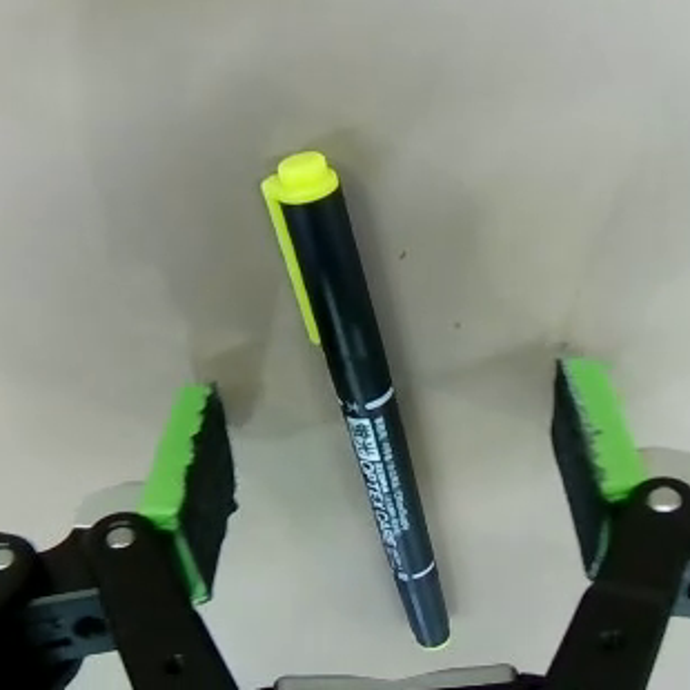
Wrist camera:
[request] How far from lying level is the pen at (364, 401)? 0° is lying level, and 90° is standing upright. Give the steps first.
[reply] Ends: upper (291, 155); lower (439, 645)
Axis, lower to upper (right, down, forward): [-0.24, -0.81, -0.53]
Up: [-0.02, 0.56, -0.83]
Result: 1°
